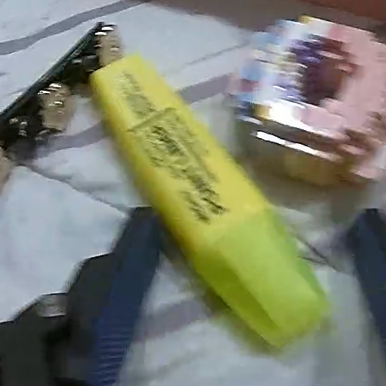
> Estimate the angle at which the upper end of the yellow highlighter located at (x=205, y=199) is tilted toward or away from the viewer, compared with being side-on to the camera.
away by 30°
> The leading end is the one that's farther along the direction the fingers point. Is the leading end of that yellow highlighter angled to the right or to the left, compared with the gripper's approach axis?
left
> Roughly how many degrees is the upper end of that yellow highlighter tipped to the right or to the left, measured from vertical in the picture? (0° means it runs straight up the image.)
left by 36°
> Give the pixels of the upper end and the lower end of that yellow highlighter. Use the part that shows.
(x=110, y=60) and (x=308, y=331)
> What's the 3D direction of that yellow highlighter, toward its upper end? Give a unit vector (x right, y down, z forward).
x=-0.51, y=-0.73, z=0.46
